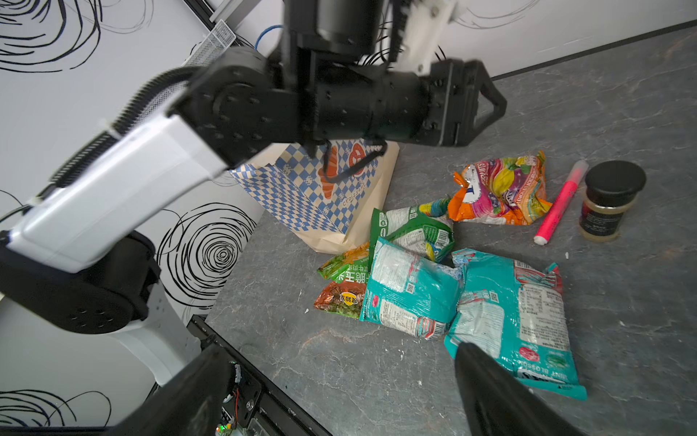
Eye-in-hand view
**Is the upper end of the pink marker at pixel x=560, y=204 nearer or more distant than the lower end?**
more distant

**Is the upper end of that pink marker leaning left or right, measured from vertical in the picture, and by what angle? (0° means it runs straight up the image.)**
right by 29 degrees

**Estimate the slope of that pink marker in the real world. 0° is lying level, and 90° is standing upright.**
1 degree

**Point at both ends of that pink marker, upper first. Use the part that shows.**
x=584, y=160 and x=539, y=244

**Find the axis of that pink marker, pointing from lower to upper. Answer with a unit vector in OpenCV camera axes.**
x=0.58, y=-0.80, z=0.15

